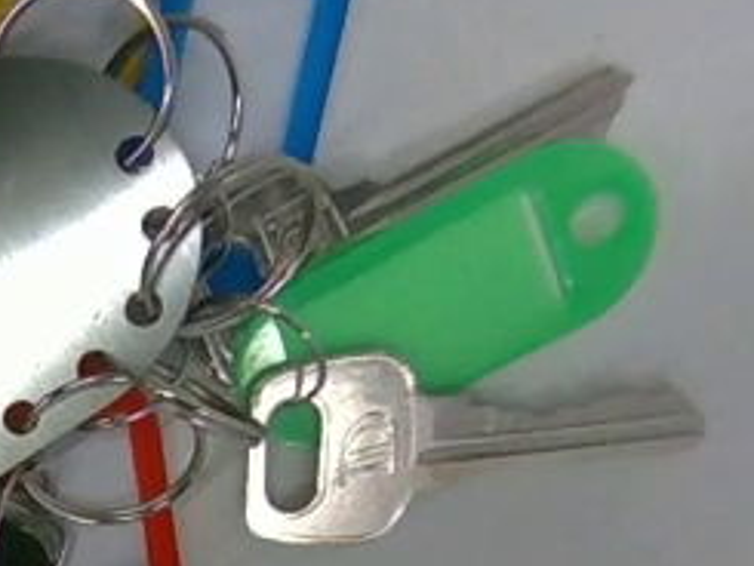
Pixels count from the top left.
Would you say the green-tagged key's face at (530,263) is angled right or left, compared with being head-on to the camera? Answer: Right
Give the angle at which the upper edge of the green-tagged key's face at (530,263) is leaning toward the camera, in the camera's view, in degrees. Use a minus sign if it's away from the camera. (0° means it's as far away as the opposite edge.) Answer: 3
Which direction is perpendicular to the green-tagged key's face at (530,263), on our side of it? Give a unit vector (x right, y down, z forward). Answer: (0.38, 0.04, -0.92)
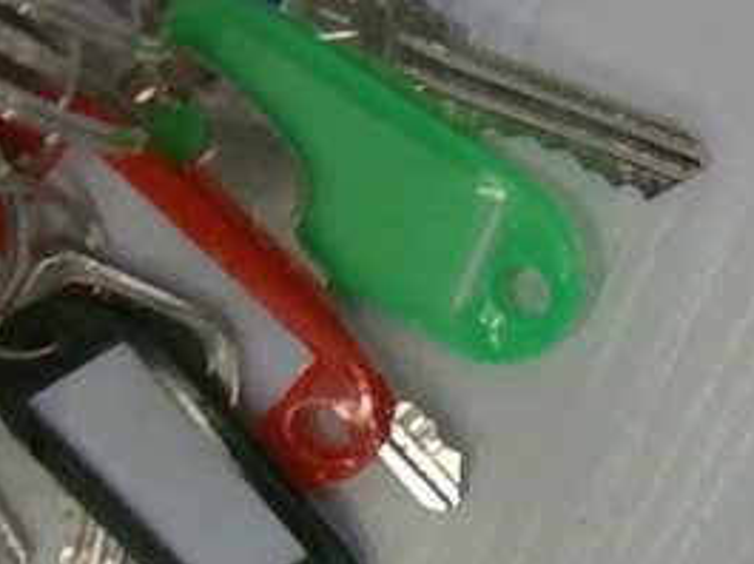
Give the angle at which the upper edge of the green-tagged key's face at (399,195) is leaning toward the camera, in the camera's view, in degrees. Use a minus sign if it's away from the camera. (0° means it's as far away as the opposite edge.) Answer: 6
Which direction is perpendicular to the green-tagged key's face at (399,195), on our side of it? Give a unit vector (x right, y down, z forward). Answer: (-0.31, 0.17, -0.94)
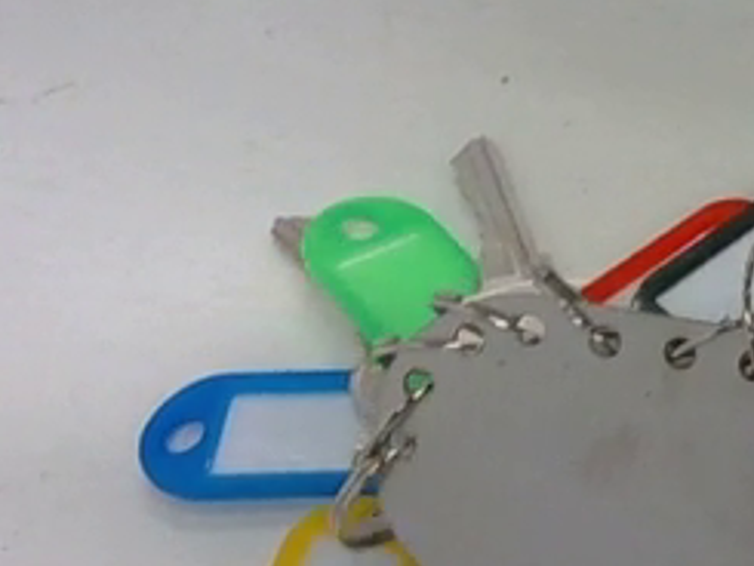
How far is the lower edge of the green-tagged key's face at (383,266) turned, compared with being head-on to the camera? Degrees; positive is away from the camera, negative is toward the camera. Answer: -30
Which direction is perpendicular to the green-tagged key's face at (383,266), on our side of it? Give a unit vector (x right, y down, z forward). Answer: (-0.21, -0.48, -0.85)
